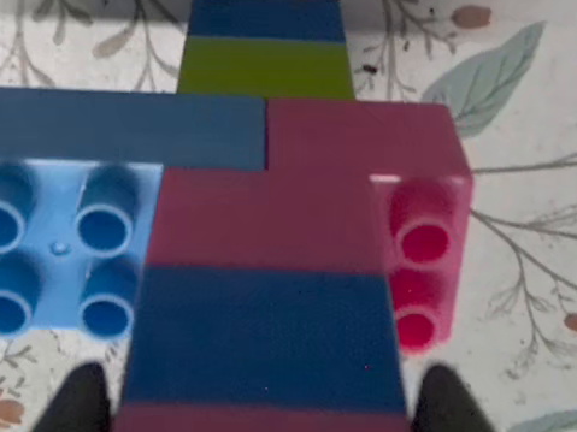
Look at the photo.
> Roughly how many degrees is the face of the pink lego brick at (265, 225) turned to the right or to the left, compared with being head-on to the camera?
to the right by 3°
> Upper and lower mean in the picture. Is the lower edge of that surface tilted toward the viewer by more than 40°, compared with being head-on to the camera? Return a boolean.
true
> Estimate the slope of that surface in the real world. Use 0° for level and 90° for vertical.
88°
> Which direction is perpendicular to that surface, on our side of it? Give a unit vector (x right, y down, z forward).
x=0.04, y=-0.80, z=-0.60
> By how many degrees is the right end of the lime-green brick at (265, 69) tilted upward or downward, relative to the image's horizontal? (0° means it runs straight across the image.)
downward by 2°
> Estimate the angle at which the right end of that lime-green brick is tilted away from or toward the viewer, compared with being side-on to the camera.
toward the viewer by 5°
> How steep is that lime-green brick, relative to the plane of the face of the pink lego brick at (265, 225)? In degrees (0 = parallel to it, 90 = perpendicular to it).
2°
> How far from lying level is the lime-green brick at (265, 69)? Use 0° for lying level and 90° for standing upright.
4°
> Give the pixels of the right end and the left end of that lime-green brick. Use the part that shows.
(352, 72) and (178, 65)
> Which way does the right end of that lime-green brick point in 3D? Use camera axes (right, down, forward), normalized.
x=1.00, y=0.04, z=-0.05
